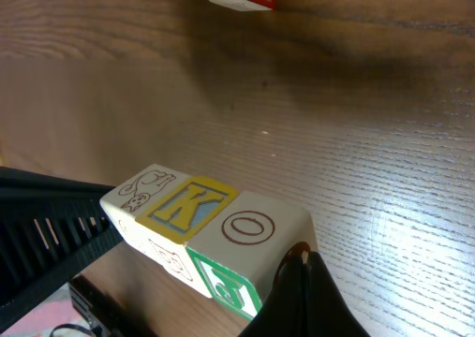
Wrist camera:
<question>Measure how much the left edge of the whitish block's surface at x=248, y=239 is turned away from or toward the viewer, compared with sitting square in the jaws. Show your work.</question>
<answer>Normal (right, down, forward): (-0.26, -0.78, -0.56)
Line between the fingertips: (0.98, 0.01, -0.20)
Result: 9° away from the viewer</answer>
